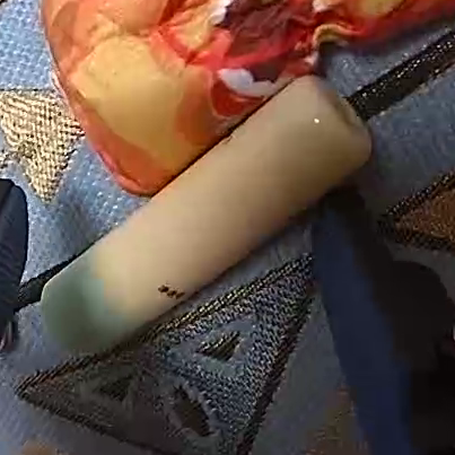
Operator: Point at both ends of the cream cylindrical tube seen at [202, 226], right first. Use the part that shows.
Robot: [351, 106] and [47, 338]
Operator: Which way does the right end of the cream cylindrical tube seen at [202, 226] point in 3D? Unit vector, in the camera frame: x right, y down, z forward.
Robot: [0.72, -0.56, -0.41]
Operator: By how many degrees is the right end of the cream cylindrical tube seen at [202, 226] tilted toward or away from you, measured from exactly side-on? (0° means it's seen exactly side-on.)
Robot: 28 degrees toward
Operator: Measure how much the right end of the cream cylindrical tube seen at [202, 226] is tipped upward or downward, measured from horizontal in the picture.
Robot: 37 degrees up
